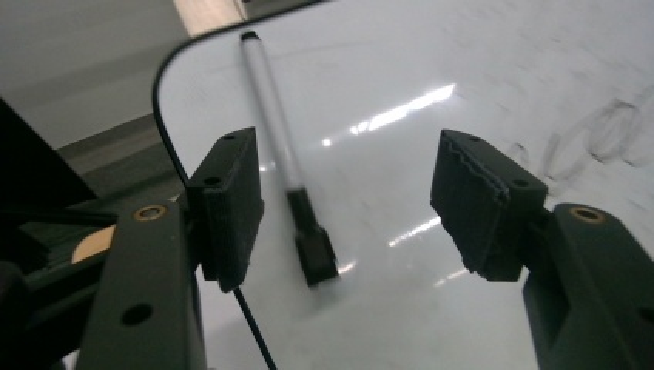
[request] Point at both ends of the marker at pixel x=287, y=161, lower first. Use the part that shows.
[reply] x=324, y=282 and x=247, y=31
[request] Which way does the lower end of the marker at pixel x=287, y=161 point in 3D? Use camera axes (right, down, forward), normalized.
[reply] x=0.29, y=0.96, z=-0.02
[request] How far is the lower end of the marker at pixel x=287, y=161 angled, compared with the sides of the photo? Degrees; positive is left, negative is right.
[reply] -17
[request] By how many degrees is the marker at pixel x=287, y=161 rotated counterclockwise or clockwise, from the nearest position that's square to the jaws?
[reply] 18 degrees counterclockwise.
